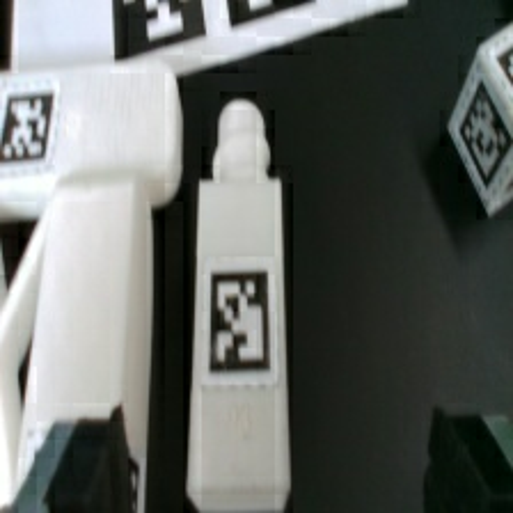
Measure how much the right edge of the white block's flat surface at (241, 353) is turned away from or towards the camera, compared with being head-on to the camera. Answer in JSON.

{"direction": "towards", "degrees": 3}

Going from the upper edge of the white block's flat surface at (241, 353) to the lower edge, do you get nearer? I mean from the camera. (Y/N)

Y

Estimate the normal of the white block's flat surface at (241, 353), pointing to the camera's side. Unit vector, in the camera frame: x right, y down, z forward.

(-0.02, -0.45, -0.89)

